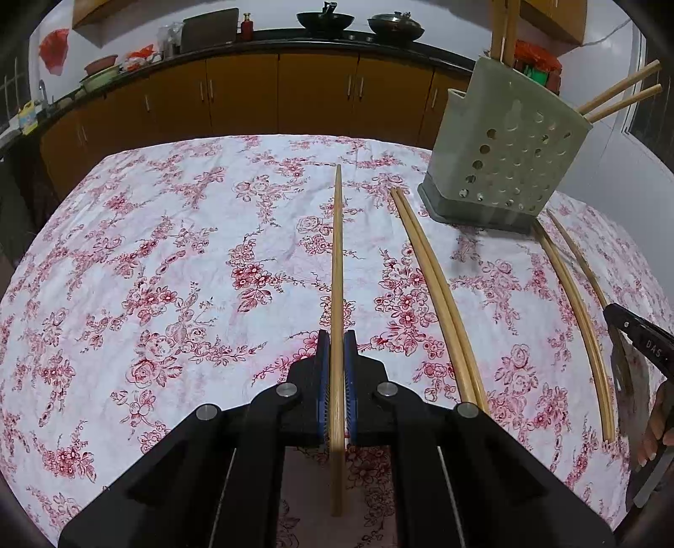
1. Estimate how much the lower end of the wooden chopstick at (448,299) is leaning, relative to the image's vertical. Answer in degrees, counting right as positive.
21
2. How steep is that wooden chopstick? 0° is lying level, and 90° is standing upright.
0°
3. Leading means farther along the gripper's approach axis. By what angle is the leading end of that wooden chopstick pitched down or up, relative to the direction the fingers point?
37° up
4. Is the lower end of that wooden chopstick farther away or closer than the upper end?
Closer
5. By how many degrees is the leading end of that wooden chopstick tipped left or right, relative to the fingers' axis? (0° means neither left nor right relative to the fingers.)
8° left
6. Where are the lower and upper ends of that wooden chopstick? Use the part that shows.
(485,415) and (397,187)
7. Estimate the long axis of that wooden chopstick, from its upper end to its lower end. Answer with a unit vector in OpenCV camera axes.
(0.12, 0.79, -0.61)
